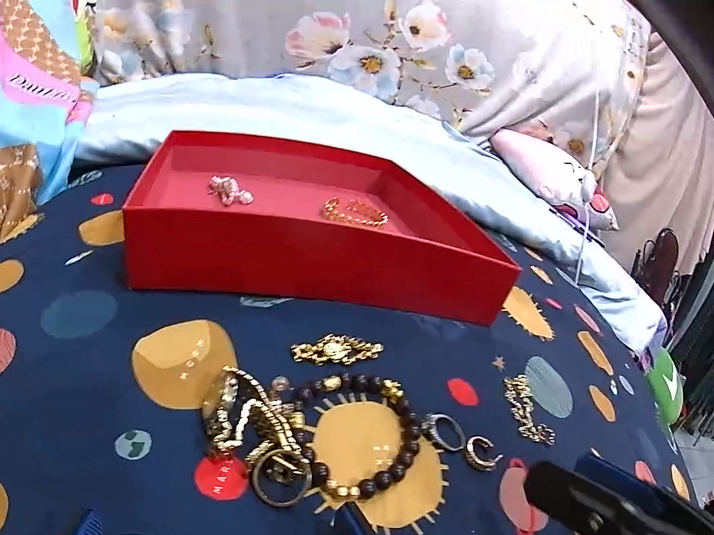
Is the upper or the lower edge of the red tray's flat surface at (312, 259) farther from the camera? The lower edge
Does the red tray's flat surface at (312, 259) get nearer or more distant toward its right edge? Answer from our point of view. More distant
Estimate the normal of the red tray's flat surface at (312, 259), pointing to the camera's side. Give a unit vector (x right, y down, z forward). [0.28, 0.50, -0.82]
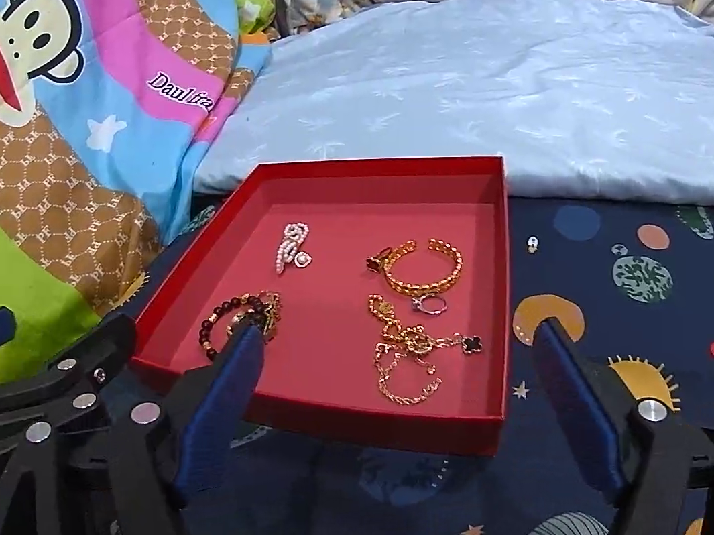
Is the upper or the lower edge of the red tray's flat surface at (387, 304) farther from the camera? The upper edge
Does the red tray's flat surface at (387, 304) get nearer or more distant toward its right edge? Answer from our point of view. Nearer
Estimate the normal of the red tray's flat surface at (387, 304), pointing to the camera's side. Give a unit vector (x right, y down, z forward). [-0.19, -0.72, -0.67]
